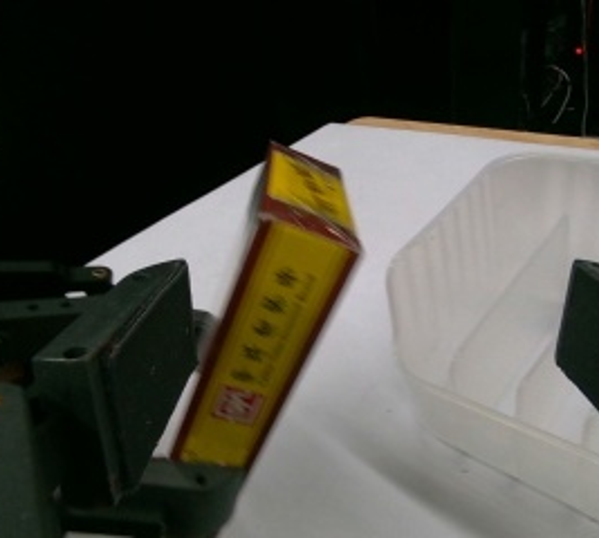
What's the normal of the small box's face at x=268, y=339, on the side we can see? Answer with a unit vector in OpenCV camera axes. (0.04, 0.48, -0.88)
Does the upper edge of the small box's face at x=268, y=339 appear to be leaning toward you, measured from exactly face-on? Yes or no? yes
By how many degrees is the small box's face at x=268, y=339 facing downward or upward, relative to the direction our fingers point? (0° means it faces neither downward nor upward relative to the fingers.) 11 degrees down
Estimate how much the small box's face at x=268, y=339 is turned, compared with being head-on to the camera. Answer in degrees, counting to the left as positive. 0
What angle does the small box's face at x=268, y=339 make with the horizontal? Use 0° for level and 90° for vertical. 85 degrees
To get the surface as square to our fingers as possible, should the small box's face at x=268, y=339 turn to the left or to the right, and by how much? turn it 6 degrees left
